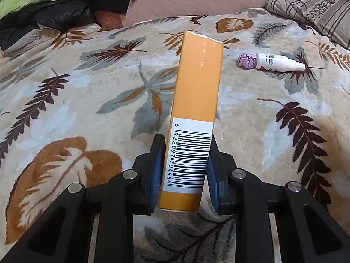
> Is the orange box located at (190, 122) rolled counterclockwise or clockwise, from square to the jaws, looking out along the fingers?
Clockwise
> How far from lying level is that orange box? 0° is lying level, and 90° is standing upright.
46°
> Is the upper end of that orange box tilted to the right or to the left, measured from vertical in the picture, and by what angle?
To the right by 9°
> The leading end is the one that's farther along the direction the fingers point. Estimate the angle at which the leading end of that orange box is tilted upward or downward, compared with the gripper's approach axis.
Upward by 69°
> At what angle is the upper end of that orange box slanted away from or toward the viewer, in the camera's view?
Toward the viewer by 5°
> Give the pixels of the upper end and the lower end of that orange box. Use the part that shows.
(204, 33) and (175, 211)
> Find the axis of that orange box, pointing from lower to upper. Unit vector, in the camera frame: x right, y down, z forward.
x=0.16, y=-0.98, z=-0.13
